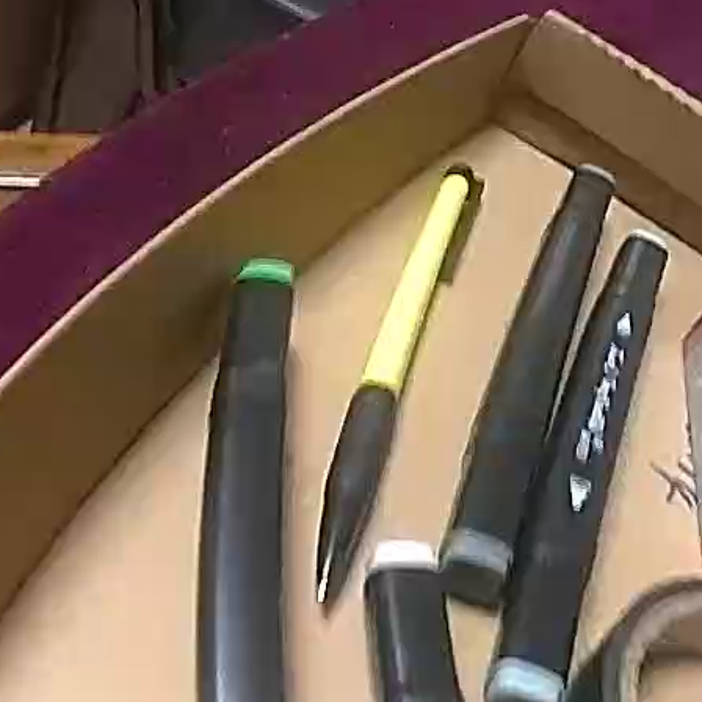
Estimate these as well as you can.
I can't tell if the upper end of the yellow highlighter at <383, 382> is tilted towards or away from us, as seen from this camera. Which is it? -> Away
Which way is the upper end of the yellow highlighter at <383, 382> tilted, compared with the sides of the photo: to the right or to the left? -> Right
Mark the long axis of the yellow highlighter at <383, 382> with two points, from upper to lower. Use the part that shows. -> <468, 167> and <320, 604>
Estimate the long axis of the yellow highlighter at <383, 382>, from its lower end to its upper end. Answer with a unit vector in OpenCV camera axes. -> x=0.25, y=-0.64, z=0.72
